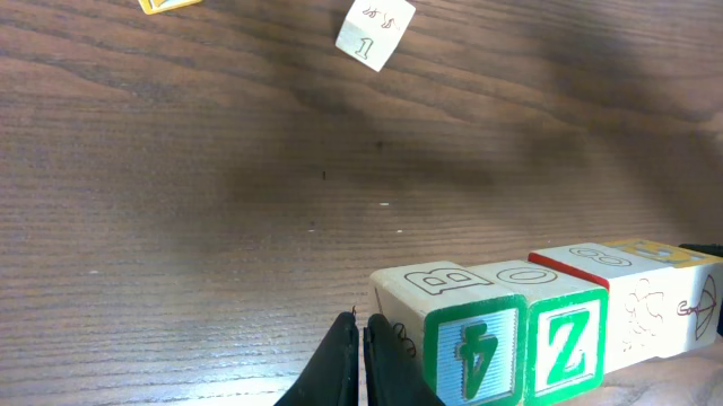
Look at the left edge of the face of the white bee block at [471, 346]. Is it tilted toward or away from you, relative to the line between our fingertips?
Toward.
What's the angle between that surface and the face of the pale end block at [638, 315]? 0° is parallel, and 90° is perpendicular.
2 deg.
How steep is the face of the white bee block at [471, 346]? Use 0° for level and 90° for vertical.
12 deg.
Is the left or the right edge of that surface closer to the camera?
Left.
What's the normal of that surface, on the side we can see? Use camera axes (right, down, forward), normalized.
(0.35, 0.07, -0.93)
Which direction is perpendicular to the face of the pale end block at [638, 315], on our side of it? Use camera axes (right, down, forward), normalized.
(0.33, 0.10, -0.94)
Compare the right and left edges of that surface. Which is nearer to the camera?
Left.
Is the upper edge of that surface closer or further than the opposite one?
Closer.
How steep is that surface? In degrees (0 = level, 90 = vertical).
13 deg.
